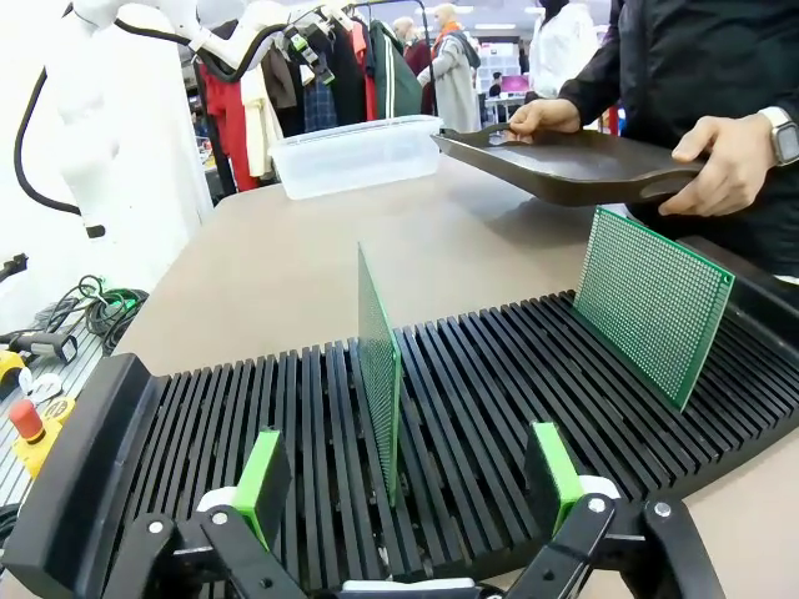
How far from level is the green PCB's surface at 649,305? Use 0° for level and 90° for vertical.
78 deg
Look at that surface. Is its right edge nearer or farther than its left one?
nearer
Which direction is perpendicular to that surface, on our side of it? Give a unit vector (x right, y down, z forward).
x=-0.98, y=0.00, z=-0.20
